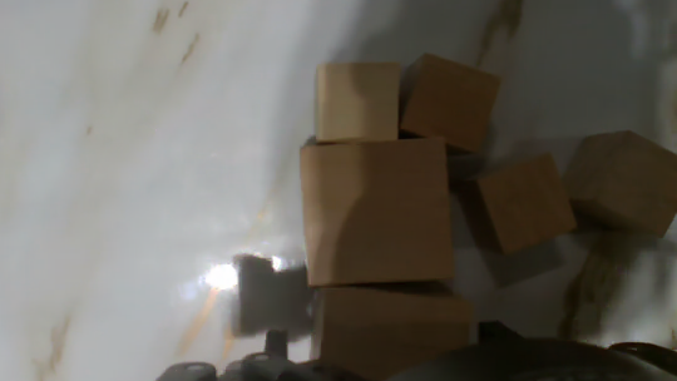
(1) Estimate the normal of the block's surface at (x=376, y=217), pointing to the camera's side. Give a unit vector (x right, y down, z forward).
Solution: [0.05, -0.15, -0.99]
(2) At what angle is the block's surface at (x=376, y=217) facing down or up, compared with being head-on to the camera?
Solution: 6° up
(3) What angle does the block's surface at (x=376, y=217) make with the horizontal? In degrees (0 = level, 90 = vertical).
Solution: 11°
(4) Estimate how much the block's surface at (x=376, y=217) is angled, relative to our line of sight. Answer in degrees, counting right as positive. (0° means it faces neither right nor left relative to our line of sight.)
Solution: 7
